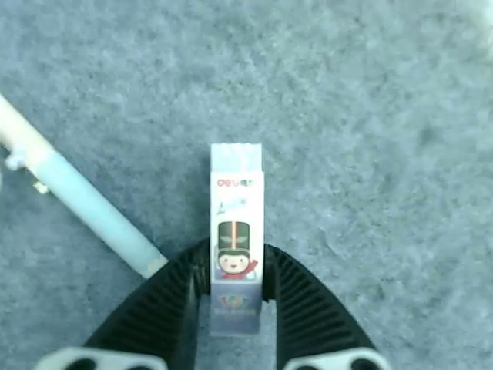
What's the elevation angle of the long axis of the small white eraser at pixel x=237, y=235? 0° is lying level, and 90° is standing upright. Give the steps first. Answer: Ends: upper x=238, y=143; lower x=236, y=334
Axis, lower to upper (right, down, forward): [0.01, -0.99, -0.14]
Up: [-0.04, 0.23, -0.97]
Result: 5 degrees.
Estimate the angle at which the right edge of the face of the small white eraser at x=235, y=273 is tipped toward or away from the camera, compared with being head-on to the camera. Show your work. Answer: Normal (right, down, forward): [0.00, 0.17, -0.98]
Result: Toward the camera by 2 degrees.
